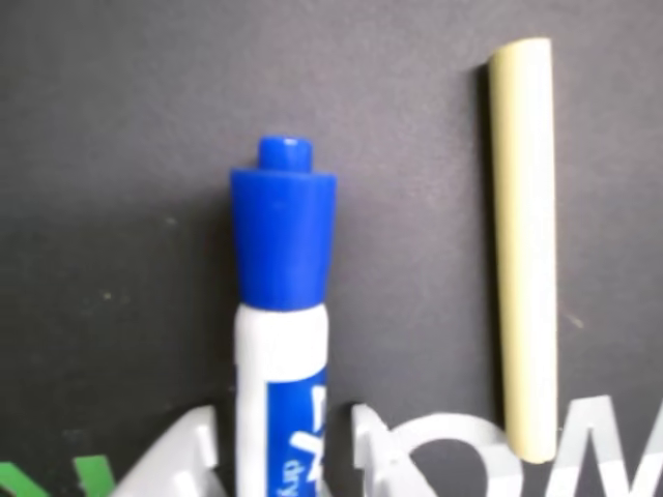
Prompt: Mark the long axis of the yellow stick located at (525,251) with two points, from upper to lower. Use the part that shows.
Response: (519,41) and (530,462)

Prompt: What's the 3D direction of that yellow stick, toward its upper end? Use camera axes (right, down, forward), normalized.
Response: (-0.15, -0.96, -0.22)

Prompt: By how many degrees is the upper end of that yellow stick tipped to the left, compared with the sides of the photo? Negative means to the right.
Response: 2

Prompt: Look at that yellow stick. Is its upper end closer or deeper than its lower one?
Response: Closer

